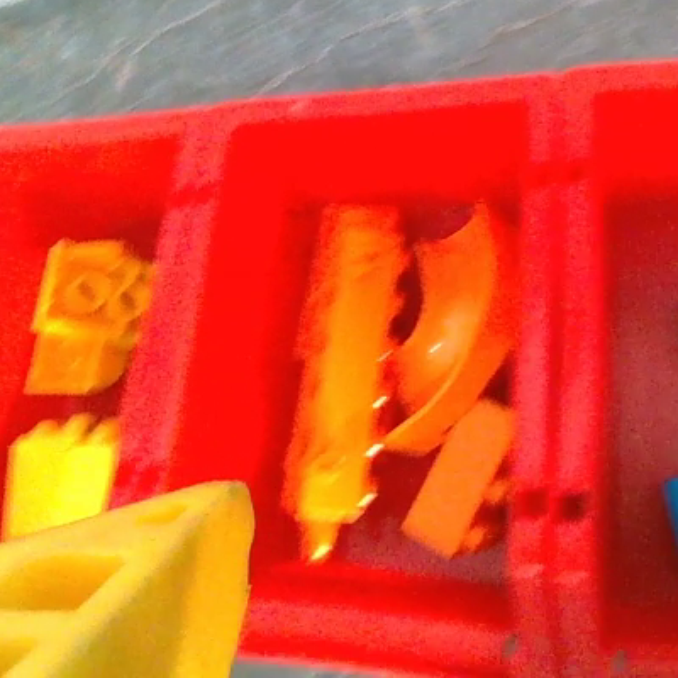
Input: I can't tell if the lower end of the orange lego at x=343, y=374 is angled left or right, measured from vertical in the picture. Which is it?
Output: left
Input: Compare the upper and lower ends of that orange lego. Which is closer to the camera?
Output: lower
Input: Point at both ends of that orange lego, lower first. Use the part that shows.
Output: x=314, y=560 and x=369, y=204
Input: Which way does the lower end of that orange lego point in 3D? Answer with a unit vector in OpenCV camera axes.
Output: x=-0.14, y=0.97, z=-0.21
